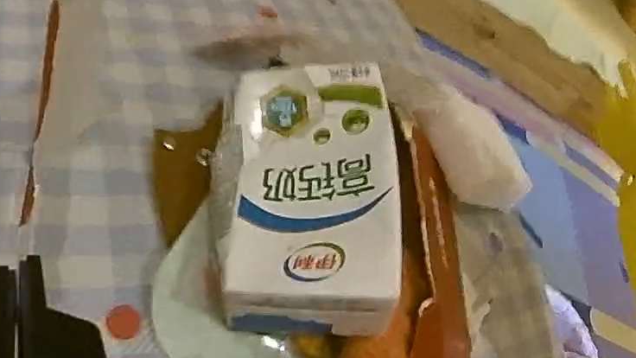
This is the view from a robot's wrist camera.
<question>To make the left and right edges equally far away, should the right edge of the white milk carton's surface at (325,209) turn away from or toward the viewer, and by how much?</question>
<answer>Turn it away from the viewer by 8 degrees</answer>
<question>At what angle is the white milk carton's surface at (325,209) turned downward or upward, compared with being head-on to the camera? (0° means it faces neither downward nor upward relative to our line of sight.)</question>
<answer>Upward by 30 degrees</answer>
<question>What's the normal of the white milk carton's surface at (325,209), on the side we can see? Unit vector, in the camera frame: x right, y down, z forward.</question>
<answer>[-0.14, -0.54, -0.83]</answer>
